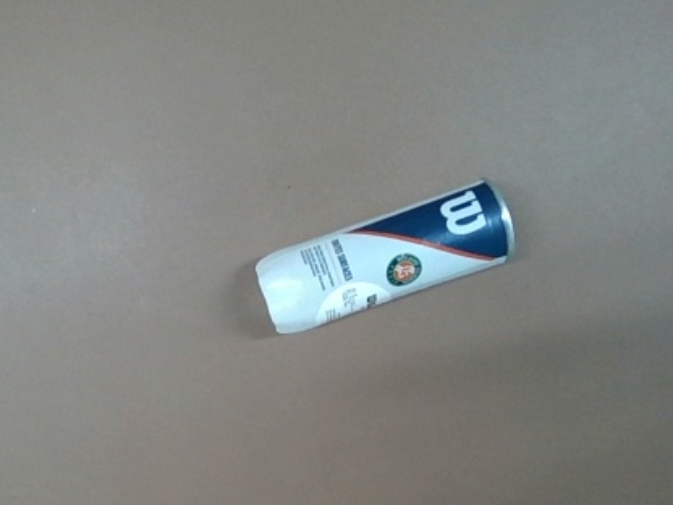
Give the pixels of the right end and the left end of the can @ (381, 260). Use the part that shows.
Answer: (509, 215) and (265, 301)
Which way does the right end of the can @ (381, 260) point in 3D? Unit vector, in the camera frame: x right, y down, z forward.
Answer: [0.94, -0.32, 0.10]
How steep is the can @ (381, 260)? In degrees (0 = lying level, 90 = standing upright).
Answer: 0°
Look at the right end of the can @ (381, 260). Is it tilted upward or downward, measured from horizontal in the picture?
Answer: upward
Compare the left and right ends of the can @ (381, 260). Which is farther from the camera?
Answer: the right end
